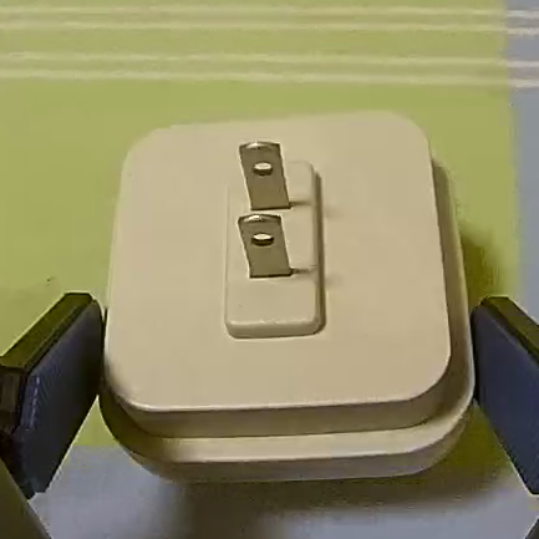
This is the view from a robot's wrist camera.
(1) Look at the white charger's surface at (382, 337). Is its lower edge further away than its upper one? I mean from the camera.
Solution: no
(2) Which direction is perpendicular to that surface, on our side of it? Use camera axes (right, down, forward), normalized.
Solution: x=-0.14, y=-0.47, z=-0.87
